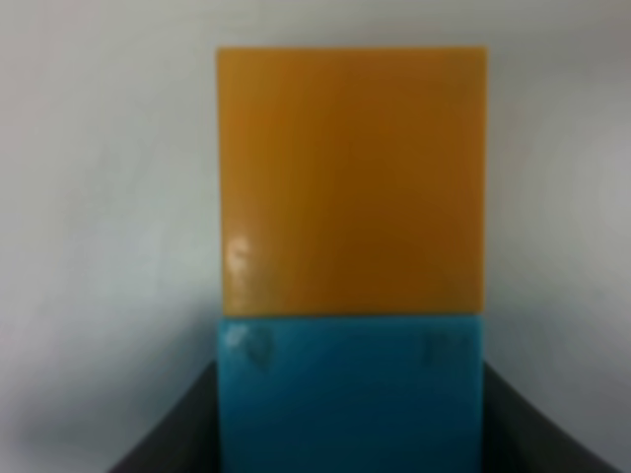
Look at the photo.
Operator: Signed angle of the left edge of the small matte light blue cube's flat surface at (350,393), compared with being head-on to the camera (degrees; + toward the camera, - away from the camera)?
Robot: 4
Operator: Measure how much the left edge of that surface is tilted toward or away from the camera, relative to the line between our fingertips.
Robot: 0°.
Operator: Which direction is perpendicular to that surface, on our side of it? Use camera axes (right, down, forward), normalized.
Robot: x=0.00, y=0.05, z=-1.00
